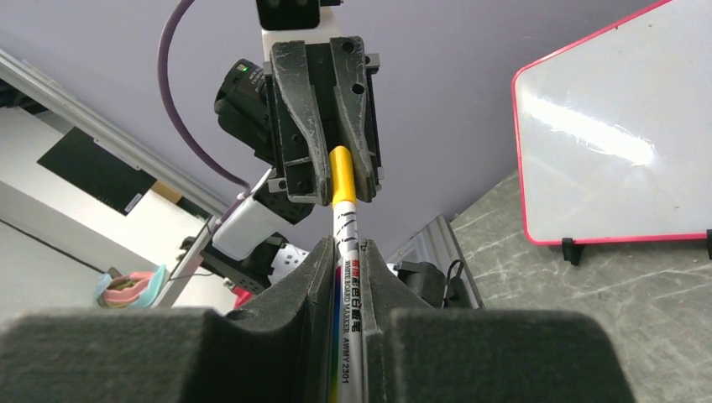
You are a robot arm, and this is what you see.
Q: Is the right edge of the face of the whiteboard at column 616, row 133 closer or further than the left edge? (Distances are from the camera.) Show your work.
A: Normal (right, down, forward): x=-0.84, y=-0.07, z=-0.54
Result: closer
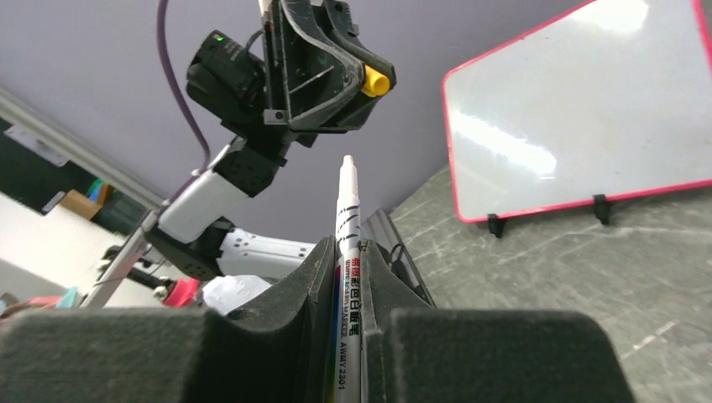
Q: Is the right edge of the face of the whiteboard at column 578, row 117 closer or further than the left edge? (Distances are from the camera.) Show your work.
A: Normal (right, down, forward): x=-0.74, y=-0.09, z=-0.67
Result: closer
